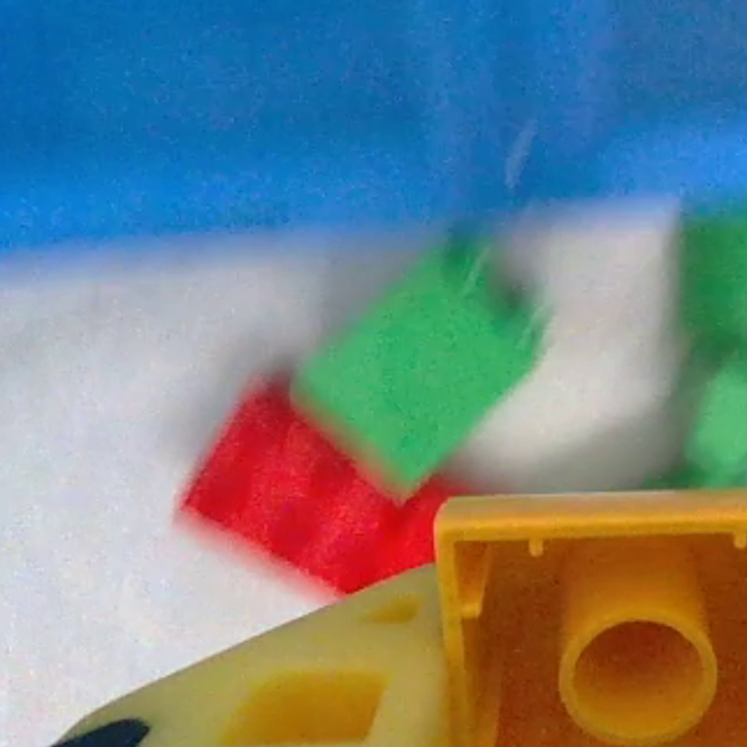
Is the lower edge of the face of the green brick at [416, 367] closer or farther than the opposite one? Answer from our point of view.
farther
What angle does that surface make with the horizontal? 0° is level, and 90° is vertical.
0°
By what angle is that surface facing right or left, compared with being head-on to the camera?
6° left
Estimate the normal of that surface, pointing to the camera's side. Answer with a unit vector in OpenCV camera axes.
[-0.15, 0.20, -0.97]
